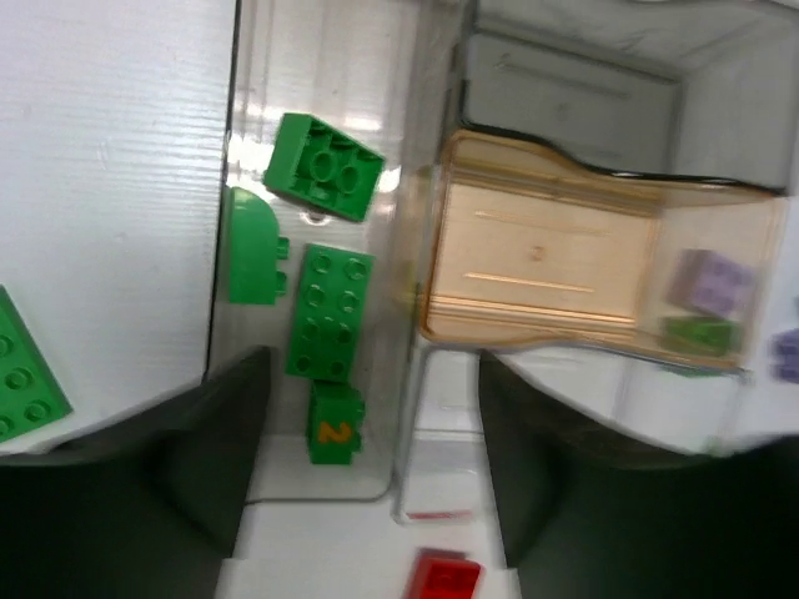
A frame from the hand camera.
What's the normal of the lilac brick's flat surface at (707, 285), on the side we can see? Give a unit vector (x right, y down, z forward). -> x=-0.96, y=-0.08, z=-0.28
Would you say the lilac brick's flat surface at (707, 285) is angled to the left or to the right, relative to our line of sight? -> left
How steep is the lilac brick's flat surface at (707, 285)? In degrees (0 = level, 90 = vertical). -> 89°
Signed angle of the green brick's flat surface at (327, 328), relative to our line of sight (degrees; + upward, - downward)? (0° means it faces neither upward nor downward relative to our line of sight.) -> -8
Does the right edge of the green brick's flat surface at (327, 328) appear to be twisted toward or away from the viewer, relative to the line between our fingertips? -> away
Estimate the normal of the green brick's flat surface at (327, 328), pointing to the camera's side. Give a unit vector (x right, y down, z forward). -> x=0.25, y=0.08, z=-0.96
